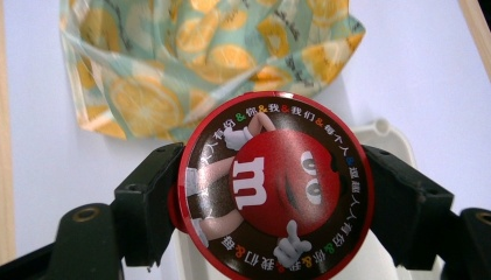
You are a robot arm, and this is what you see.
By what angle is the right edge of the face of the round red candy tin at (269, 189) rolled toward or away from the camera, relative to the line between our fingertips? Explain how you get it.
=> Normal (right, down, forward): [0.06, -0.15, -0.99]
Line between the fingertips: [1.00, 0.01, 0.01]
Result: 2 deg away from the camera.
